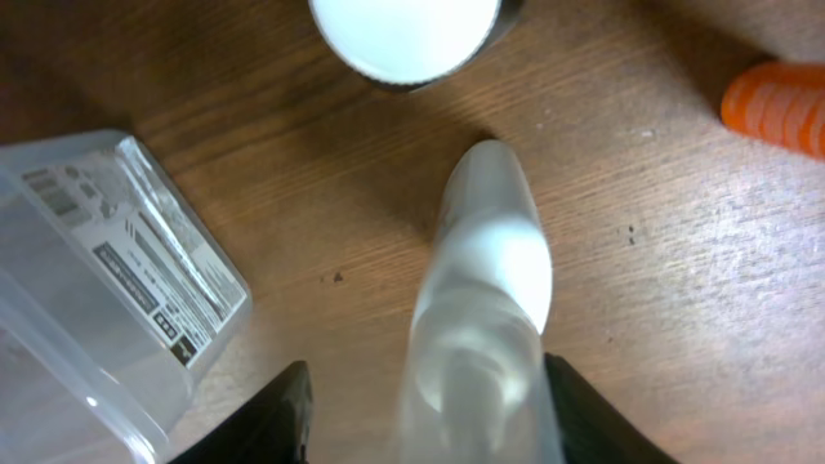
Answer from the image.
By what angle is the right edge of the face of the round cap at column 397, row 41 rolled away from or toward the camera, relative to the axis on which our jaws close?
toward by 3 degrees
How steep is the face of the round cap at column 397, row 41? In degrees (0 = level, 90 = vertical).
10 degrees
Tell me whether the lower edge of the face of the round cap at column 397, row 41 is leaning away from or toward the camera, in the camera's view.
away
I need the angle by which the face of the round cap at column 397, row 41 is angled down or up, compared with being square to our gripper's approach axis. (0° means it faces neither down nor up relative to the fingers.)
down by 9 degrees
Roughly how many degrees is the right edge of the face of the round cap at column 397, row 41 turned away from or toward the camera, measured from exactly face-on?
toward by 5 degrees
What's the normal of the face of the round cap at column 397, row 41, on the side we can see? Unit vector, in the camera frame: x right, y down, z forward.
(-0.05, 0.55, -0.83)
